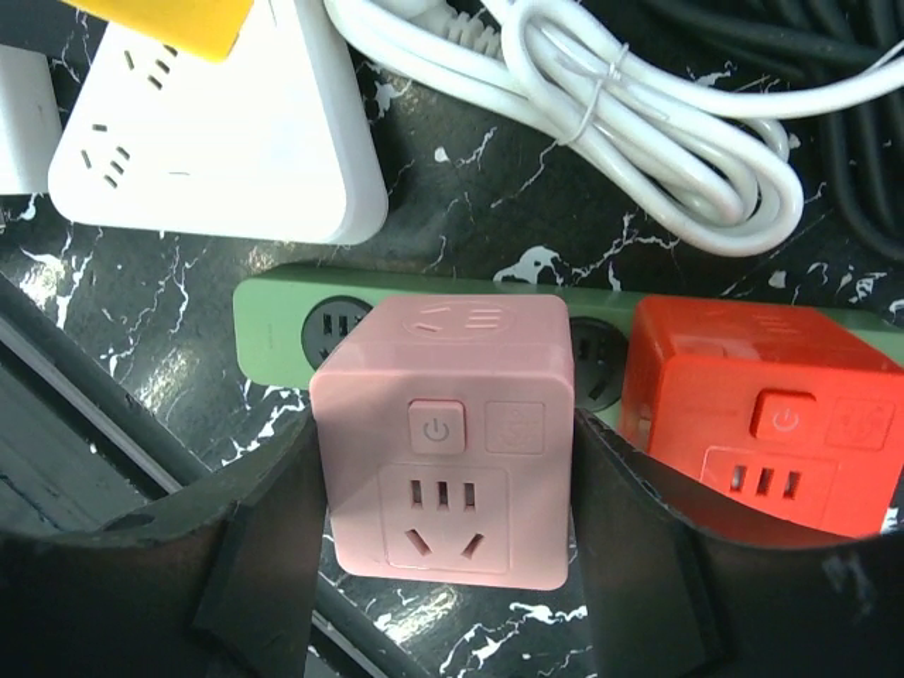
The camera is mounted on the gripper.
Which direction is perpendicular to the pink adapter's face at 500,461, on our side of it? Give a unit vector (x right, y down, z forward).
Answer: x=-0.13, y=0.34, z=-0.93
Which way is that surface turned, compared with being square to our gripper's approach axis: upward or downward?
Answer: upward
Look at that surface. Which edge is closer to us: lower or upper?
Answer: the upper edge
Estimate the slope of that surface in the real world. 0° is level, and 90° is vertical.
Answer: 4 degrees
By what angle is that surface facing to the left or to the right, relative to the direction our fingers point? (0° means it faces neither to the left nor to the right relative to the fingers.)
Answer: 8 degrees to the left
